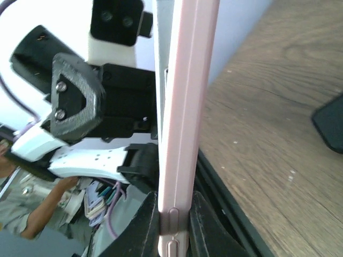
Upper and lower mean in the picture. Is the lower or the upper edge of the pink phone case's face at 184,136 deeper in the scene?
lower
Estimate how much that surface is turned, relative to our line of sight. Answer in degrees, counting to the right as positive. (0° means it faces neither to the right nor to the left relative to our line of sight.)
7
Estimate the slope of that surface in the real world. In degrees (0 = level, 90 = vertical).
81 deg
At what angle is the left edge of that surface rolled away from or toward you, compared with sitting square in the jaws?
toward by 4 deg
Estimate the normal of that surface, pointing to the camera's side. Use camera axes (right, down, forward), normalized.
x=0.06, y=0.26, z=-0.96
